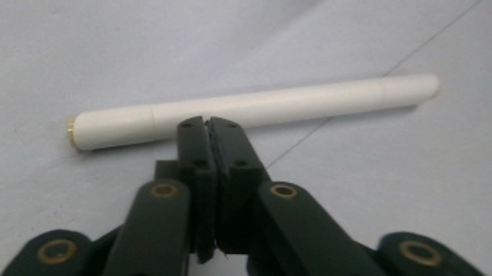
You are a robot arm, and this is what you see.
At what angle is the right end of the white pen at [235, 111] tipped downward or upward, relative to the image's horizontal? 7° up
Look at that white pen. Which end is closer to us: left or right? Left
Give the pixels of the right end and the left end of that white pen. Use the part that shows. [439, 85] and [67, 132]
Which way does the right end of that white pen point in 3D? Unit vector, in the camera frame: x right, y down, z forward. x=0.92, y=-0.12, z=0.36
